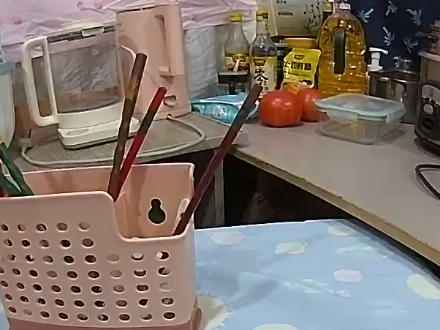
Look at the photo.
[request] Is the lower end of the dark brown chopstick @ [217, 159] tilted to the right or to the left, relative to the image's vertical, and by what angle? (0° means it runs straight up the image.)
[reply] 29° to the left
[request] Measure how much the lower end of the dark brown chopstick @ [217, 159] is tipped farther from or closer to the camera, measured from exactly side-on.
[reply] 3° farther from the camera
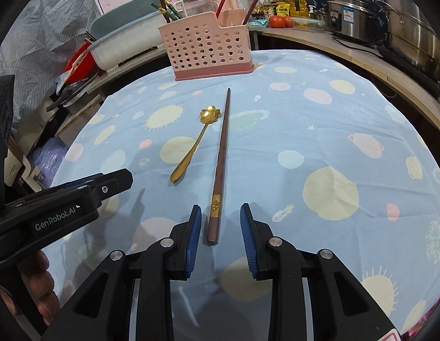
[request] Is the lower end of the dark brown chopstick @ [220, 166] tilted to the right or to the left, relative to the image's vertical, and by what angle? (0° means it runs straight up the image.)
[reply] 6° to the left
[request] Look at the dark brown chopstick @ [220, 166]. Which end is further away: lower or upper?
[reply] The upper end
